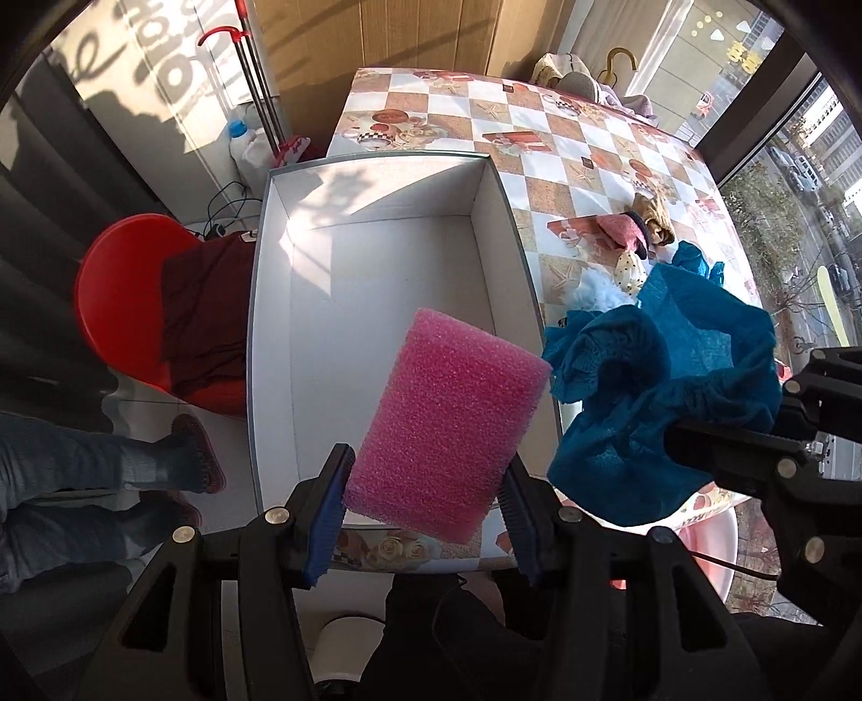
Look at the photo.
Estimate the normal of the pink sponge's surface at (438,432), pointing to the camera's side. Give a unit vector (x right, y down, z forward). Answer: [0.01, -0.14, -0.99]
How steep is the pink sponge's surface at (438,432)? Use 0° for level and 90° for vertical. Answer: 8 degrees
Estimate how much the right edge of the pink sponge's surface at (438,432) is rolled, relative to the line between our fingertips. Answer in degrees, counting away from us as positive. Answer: -2
